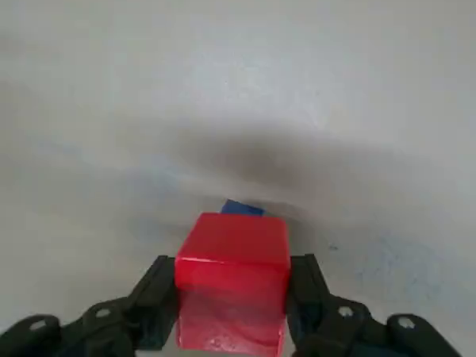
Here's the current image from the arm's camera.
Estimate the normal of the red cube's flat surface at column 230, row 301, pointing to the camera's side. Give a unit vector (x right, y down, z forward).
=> (-0.12, 0.28, -0.95)
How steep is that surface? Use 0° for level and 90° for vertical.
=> 6°
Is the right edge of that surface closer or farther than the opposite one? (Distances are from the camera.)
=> closer
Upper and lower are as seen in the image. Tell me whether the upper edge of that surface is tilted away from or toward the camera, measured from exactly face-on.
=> toward
